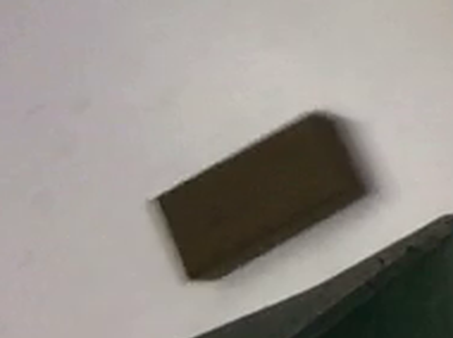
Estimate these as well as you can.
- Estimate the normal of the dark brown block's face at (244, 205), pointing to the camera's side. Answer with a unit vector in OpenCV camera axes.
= x=-0.51, y=-0.11, z=-0.85
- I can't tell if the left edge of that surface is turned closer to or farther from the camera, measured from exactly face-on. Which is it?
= farther from the camera
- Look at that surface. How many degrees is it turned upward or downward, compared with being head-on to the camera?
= upward by 5°
